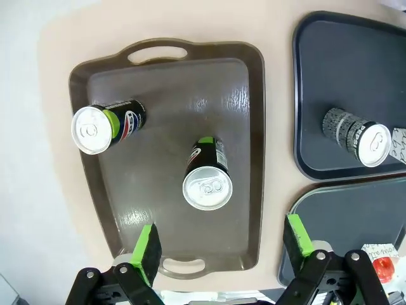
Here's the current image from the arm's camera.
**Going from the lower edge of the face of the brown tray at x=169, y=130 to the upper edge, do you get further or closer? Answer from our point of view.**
closer

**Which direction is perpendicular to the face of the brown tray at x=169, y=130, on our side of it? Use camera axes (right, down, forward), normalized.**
x=-0.06, y=0.34, z=-0.94

